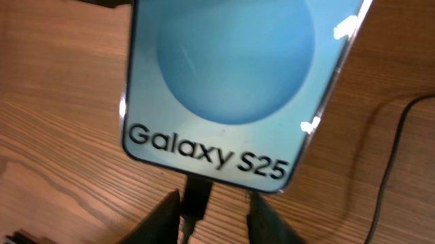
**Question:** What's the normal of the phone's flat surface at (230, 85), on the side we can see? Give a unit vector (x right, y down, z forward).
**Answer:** x=-0.10, y=0.28, z=-0.95

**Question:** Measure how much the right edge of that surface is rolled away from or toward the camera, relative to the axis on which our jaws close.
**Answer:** Toward by 6°

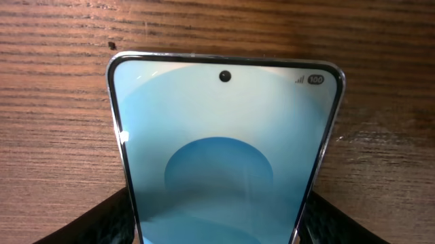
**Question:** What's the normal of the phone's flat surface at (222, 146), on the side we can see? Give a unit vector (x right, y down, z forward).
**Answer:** x=0.00, y=0.43, z=-0.90

